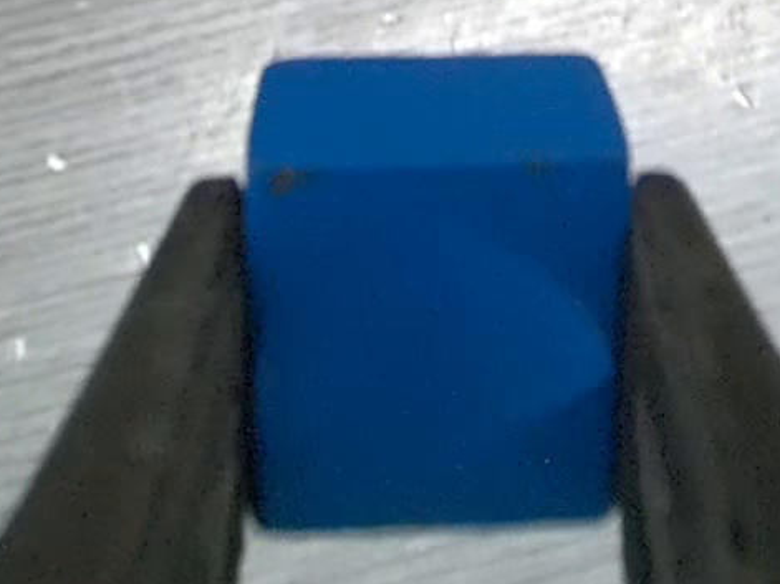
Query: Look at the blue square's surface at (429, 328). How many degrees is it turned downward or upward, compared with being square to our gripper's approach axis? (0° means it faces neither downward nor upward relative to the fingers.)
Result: 27° up
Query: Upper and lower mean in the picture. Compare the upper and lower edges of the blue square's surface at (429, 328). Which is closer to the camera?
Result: upper
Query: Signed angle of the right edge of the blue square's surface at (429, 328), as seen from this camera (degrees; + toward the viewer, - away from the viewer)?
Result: -2
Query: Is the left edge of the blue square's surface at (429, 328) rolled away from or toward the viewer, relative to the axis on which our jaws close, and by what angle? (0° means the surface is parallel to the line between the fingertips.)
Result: 1° toward
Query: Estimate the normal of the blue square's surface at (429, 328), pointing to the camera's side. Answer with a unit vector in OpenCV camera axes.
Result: [0.00, 0.49, -0.87]
